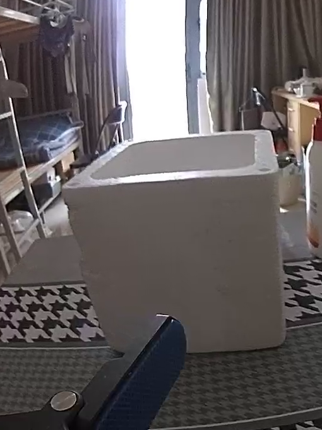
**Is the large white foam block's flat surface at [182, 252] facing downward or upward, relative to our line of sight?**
downward

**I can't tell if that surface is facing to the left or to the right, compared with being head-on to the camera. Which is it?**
to the left

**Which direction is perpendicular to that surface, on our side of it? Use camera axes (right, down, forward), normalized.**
x=-0.21, y=0.38, z=-0.90

